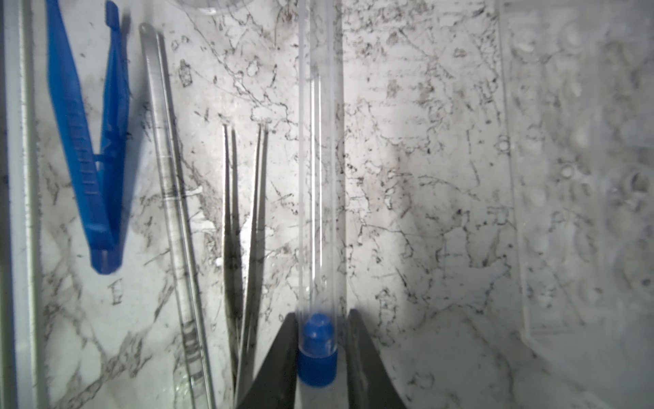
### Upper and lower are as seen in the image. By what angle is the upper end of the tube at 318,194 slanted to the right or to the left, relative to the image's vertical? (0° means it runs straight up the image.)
0 degrees

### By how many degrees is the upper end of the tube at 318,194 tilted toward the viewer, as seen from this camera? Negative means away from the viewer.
-4

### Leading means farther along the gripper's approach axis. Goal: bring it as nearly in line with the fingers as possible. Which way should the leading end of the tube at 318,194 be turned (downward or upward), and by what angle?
turn it downward by 61 degrees

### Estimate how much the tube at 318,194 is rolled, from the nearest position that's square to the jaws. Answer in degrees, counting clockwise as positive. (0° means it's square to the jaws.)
0

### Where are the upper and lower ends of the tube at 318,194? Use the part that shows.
316,0 and 319,387

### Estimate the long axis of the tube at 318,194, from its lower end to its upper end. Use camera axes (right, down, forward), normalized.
x=-0.01, y=-1.00, z=0.00

